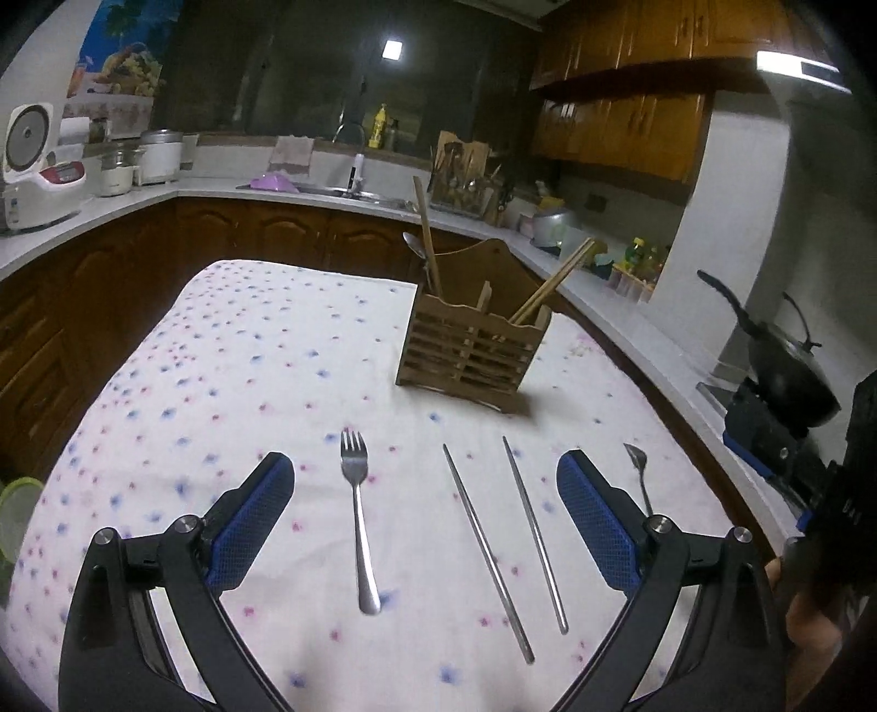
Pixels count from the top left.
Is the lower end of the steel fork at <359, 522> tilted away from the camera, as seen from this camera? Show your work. Ends: lower <371, 615>; upper <351, 427>
Axis, upper to lower (right, down, forward): [0.23, 0.57, -0.79]
Result: no
